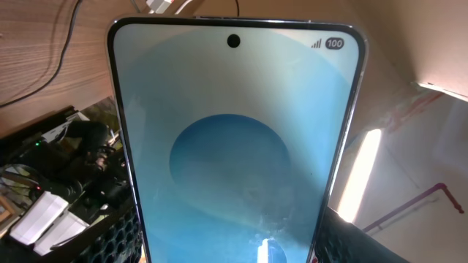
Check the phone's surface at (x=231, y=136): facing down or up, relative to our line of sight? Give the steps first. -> Normal (right, down, forward): [-0.03, 0.38, -0.93]
Result: down
